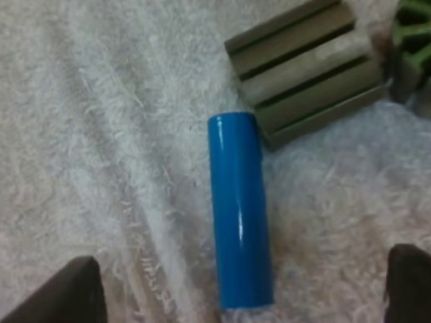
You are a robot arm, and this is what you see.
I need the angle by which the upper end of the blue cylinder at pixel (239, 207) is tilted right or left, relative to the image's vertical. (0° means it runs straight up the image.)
4° left

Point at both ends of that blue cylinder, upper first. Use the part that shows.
(231, 113) and (247, 308)

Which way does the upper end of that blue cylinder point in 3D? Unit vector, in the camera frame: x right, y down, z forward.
[-0.07, -0.99, 0.12]

